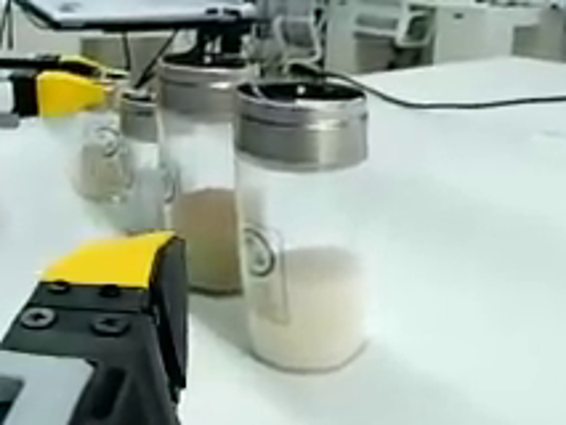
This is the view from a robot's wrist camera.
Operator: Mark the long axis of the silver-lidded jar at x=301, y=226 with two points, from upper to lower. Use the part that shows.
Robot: x=310, y=80 and x=298, y=370
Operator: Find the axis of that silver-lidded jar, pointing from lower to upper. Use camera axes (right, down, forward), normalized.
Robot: [0.05, -0.91, -0.40]
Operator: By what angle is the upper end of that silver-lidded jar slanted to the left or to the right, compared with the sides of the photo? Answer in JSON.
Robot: {"direction": "right", "degrees": 2}
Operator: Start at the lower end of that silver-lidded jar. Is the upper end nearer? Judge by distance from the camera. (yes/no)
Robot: Yes.
